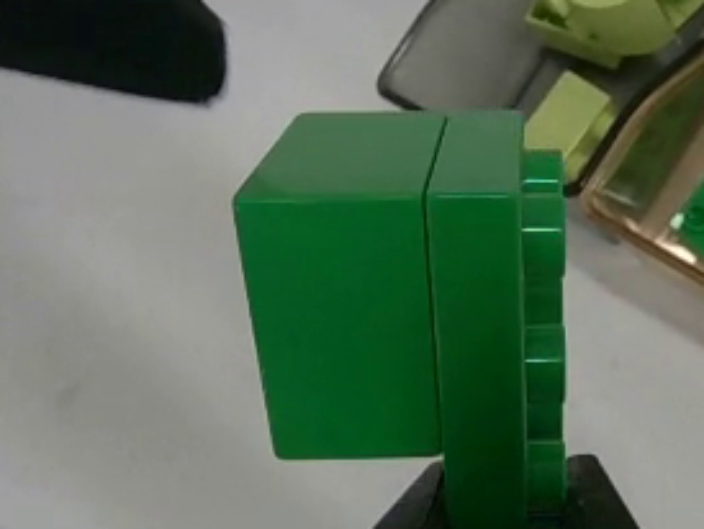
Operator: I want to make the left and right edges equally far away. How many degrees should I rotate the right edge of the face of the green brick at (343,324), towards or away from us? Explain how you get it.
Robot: Normal (right, down, forward): x=-0.16, y=0.39, z=-0.90
Result: turn it away from us by 11 degrees
